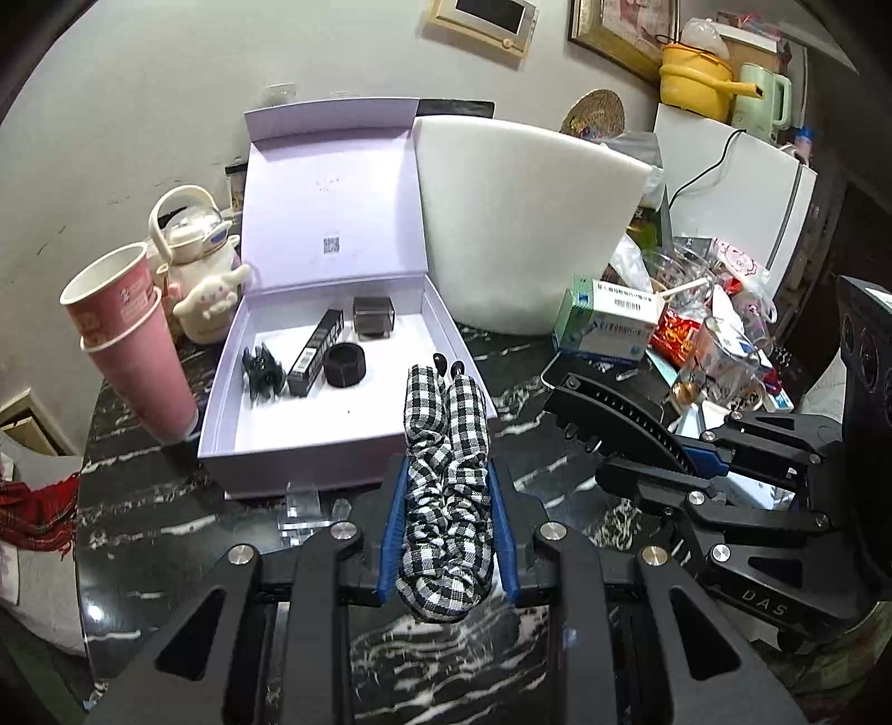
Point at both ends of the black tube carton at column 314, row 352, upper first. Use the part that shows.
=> column 339, row 310 and column 292, row 395
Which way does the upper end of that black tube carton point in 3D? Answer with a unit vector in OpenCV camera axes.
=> [0.10, -0.67, 0.73]
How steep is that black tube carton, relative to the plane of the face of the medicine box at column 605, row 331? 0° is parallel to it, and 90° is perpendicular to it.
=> 87 degrees
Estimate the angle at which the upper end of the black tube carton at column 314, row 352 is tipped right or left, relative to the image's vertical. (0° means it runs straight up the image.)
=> right by 29 degrees
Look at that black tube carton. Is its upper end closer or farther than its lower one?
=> farther
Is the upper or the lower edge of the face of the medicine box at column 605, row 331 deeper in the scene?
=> lower
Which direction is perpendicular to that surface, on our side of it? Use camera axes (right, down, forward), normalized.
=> [-0.10, 0.64, -0.76]
